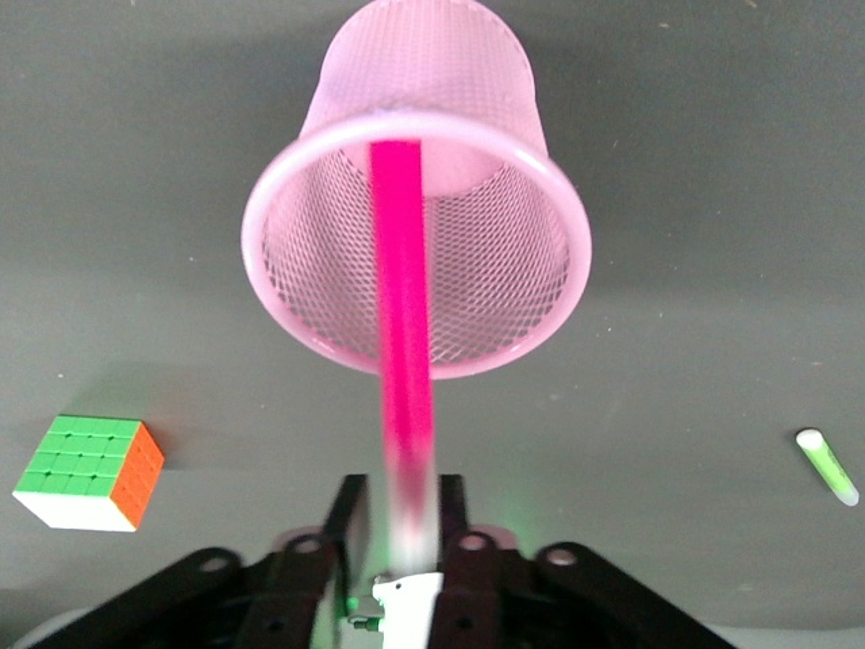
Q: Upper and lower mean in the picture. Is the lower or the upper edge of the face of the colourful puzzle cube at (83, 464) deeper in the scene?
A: the upper edge
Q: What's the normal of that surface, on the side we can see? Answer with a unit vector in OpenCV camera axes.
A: x=0.12, y=-0.65, z=-0.75
